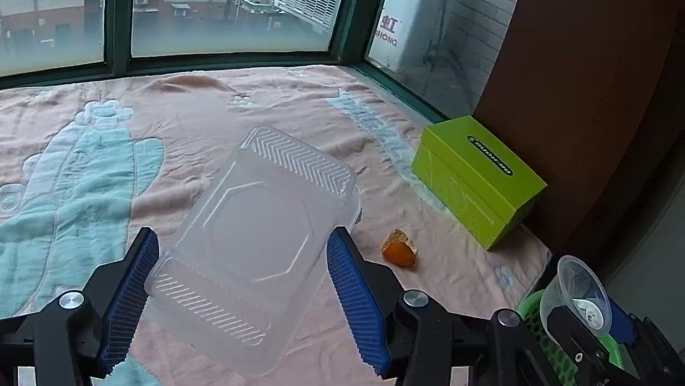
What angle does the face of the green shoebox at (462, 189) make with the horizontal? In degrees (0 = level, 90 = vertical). 84 deg.
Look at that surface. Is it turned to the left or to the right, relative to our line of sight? To the left.
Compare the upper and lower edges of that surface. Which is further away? The lower edge.
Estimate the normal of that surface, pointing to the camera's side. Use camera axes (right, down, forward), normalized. (-0.81, 0.24, -0.53)
